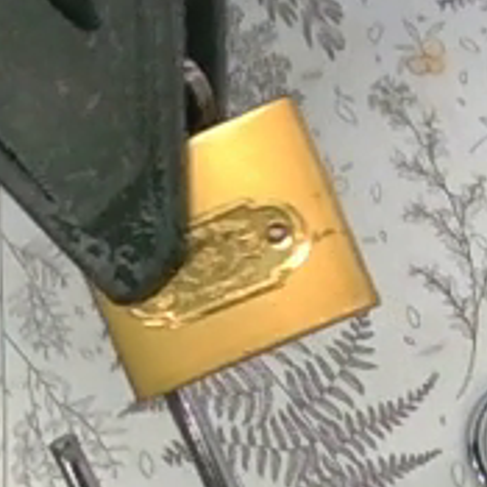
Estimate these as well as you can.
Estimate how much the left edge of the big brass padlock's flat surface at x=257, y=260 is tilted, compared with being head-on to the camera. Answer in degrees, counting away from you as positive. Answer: 1
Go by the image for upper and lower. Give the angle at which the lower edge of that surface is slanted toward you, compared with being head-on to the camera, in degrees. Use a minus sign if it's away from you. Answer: -1
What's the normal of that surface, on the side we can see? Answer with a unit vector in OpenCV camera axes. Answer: x=-0.03, y=0.01, z=-1.00
